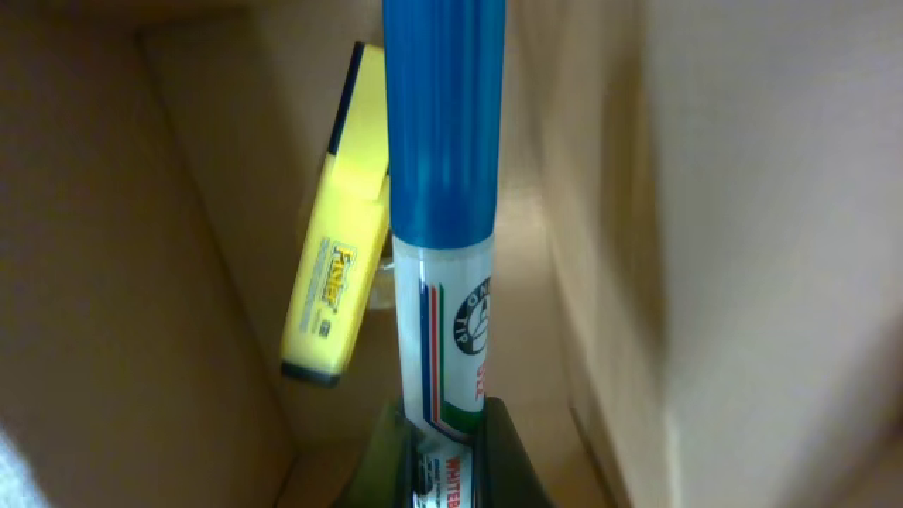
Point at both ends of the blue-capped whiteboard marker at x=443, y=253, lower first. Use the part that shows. x=444, y=507 and x=442, y=0
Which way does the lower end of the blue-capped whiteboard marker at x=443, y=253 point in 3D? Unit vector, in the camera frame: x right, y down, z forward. (0.00, 0.94, 0.35)
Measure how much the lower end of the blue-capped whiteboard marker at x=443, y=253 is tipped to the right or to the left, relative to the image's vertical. 0°
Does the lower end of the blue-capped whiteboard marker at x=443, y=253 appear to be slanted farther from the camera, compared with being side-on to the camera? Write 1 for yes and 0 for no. 1
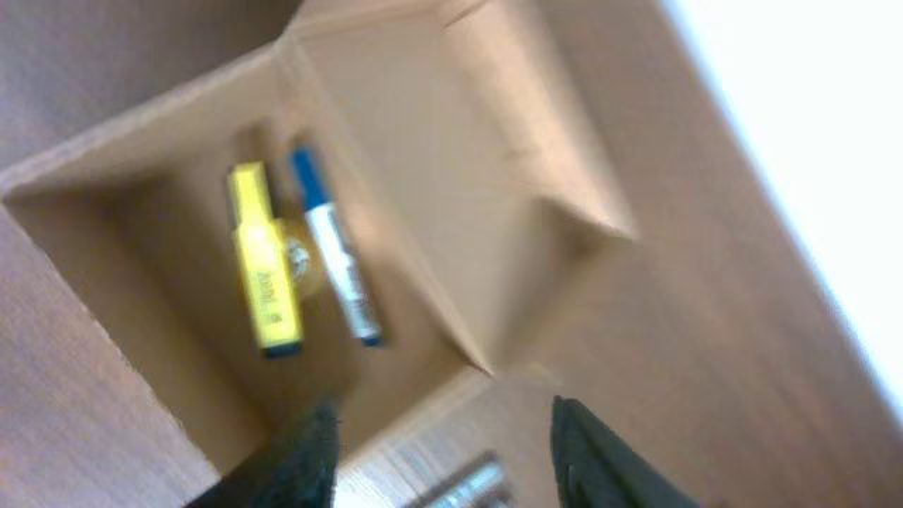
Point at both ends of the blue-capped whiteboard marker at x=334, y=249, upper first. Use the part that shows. x=296, y=148 and x=371, y=347
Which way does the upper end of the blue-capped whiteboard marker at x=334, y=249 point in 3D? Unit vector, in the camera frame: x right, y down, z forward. (-0.31, -0.93, -0.17)
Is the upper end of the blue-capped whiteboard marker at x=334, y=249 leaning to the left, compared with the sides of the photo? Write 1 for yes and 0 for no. 1
